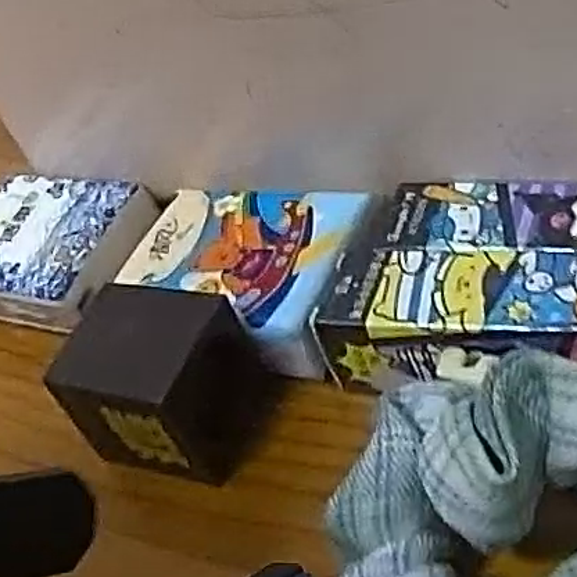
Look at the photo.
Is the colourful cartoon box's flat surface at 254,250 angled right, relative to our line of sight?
no
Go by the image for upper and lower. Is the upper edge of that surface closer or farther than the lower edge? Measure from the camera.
farther
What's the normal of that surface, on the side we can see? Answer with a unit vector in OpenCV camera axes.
(-0.34, -0.69, -0.64)
